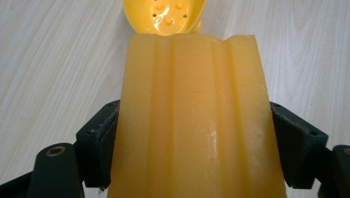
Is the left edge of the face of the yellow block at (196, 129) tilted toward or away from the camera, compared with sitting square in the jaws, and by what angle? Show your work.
Normal (right, down, forward): (-0.02, -0.33, -0.95)
Line between the fingertips: (1.00, 0.00, 0.00)
Result: away by 1 degree
